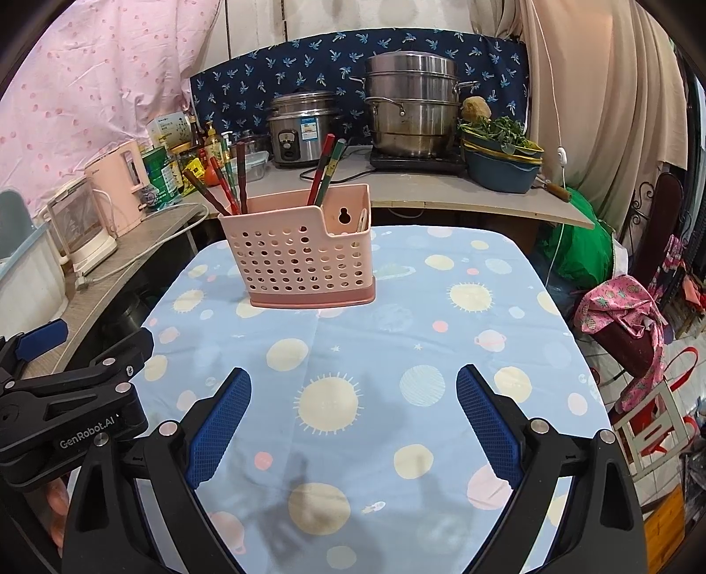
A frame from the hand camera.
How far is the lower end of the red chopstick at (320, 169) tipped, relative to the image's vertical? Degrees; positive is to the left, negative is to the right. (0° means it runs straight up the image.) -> 18
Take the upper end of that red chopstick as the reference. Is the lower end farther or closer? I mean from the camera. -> farther
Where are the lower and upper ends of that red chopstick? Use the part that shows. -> (309, 205) and (333, 133)
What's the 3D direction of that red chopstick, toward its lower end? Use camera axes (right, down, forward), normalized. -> (-0.33, 0.66, 0.67)
